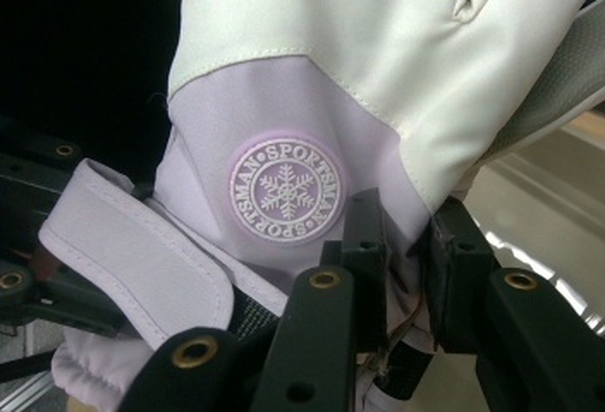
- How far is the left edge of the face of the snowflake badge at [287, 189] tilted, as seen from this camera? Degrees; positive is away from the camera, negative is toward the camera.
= 6
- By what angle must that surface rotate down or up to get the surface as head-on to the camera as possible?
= Turn it 15 deg up
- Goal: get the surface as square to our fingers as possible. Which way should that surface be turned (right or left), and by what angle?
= Turn it 5 deg left
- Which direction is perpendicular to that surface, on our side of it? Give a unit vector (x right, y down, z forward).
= x=-0.07, y=0.31, z=-0.95
